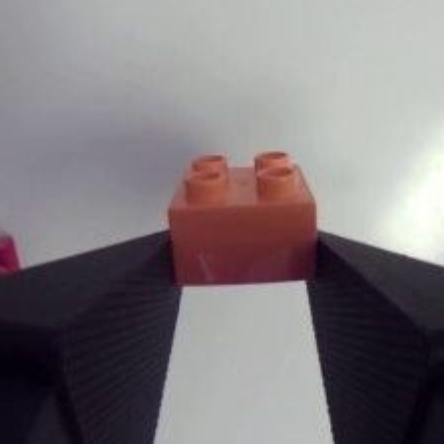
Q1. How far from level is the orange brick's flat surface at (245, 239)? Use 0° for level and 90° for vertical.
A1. 8 degrees.

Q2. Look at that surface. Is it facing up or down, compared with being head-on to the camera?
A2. Down.

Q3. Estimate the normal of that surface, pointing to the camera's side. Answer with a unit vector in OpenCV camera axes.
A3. (-0.03, 0.37, -0.93)

